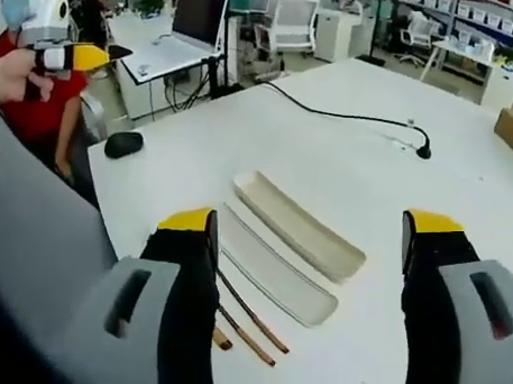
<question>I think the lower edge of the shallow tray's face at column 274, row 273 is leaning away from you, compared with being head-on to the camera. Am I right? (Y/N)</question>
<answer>N</answer>
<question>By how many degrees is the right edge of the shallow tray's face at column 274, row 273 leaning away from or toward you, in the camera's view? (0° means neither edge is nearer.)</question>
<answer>0 degrees</answer>
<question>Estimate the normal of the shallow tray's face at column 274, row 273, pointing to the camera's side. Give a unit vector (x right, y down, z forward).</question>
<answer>(-0.03, -0.66, -0.75)</answer>
